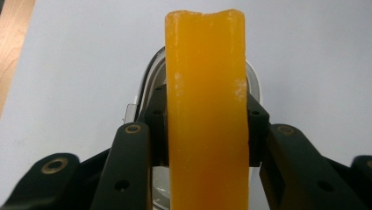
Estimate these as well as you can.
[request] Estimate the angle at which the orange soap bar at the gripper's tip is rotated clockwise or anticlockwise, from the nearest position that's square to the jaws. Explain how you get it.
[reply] Ends: upper 202,8; lower 214,209
Axis, lower to upper (right, down, forward): [-0.06, -1.00, 0.01]
Fingers: [0.00, -0.30, 0.95]
Result: Anticlockwise by 4°.
